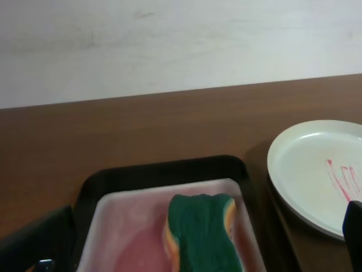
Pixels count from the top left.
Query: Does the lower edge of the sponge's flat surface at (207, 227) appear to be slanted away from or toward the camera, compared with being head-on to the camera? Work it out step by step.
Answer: Normal (right, down, forward): (-0.11, -0.81, -0.58)
Result: Toward
